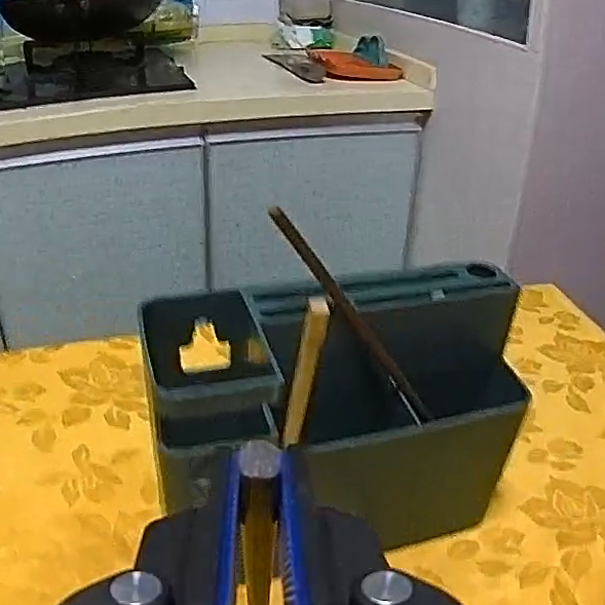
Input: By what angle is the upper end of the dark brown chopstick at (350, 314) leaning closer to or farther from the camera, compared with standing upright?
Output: Closer to the camera by 9°.
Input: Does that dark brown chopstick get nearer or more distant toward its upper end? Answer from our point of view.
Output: Nearer.
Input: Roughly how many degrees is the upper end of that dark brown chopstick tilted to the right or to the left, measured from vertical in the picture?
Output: To the left by 36°.
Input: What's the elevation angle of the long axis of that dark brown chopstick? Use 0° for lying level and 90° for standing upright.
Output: 54°.
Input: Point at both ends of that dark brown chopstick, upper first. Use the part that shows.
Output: (270, 207) and (428, 422)
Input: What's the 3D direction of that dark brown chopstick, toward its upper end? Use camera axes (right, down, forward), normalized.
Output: (-0.54, -0.69, -0.48)
